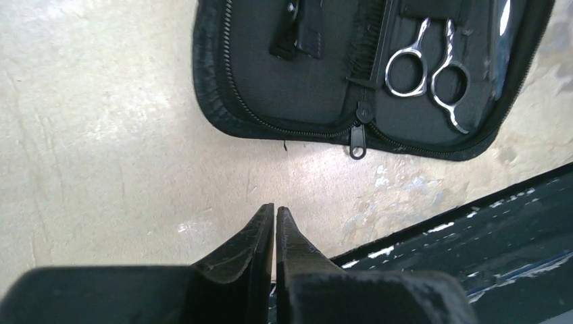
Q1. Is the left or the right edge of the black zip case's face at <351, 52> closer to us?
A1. Left.

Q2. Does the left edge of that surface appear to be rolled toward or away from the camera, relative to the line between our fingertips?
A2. Toward.

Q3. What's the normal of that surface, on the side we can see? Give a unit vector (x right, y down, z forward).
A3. x=0.14, y=0.24, z=-0.96

